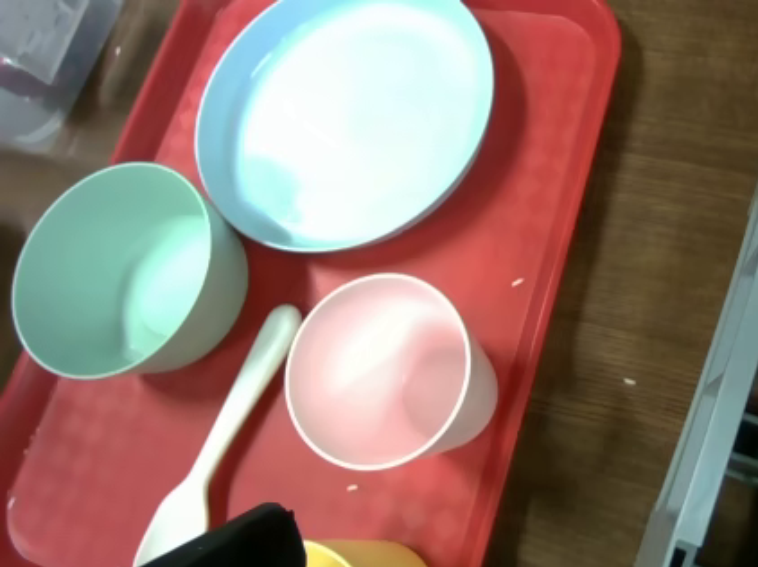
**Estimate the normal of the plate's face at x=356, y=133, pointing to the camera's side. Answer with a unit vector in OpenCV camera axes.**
x=-0.44, y=-0.29, z=-0.85

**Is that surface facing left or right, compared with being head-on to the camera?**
left

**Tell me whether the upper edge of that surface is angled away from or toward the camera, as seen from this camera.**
away

